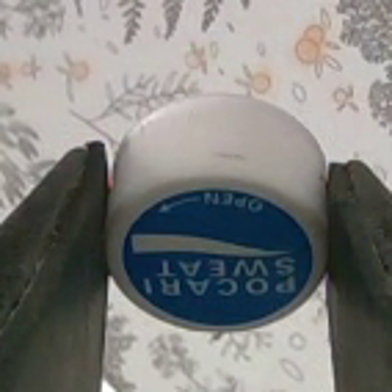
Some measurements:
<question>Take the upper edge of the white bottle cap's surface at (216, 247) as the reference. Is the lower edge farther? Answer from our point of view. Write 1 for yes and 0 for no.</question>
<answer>1</answer>
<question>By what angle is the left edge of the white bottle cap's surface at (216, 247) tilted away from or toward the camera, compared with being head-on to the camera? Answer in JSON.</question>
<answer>{"direction": "none", "degrees": 0}</answer>
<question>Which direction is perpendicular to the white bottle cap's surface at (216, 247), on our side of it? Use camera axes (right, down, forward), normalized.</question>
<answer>[-0.02, 0.56, -0.83]</answer>
